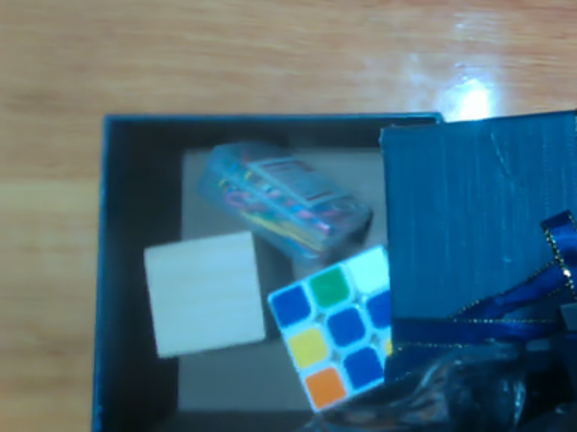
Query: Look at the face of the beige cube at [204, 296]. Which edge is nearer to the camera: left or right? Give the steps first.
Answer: Normal (right, down, forward): x=-0.26, y=-0.03, z=-0.97
Result: right
